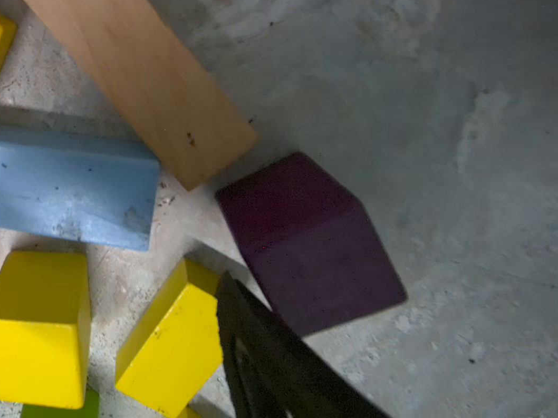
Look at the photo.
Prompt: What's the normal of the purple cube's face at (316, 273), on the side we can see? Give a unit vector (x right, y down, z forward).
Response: (0.32, 0.44, -0.84)

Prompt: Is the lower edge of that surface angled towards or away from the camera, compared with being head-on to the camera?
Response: Away

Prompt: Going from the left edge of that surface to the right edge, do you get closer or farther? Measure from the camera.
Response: Farther

